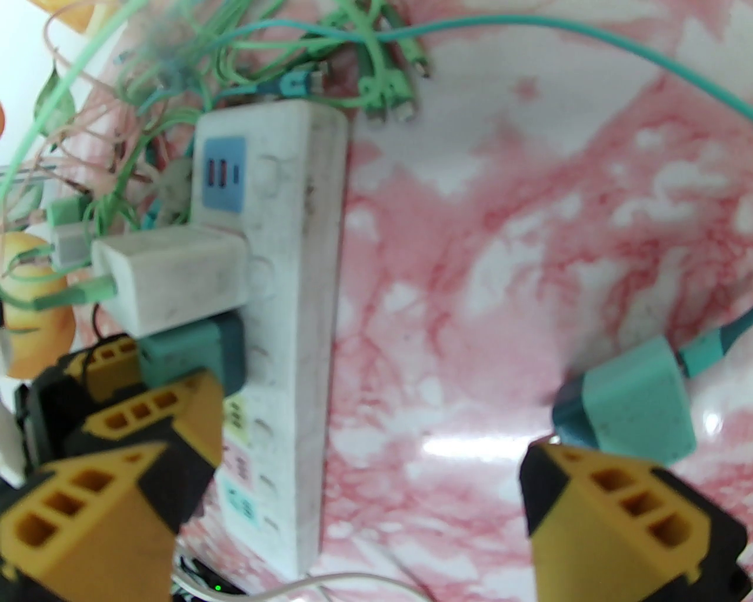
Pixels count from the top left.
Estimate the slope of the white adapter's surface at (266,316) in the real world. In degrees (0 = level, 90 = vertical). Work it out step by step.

Normal (right, down, forward): x=-0.53, y=0.23, z=-0.82
Up: x=-0.55, y=0.23, z=-0.81
Result: 1°.

